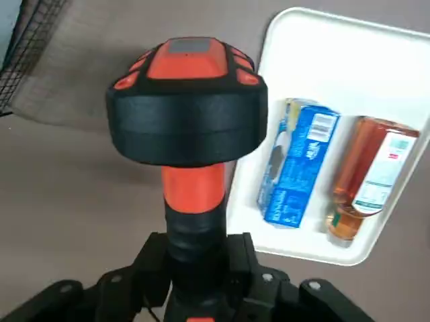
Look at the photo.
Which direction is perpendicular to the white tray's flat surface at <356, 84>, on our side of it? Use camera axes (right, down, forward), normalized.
[-0.04, 0.37, -0.93]
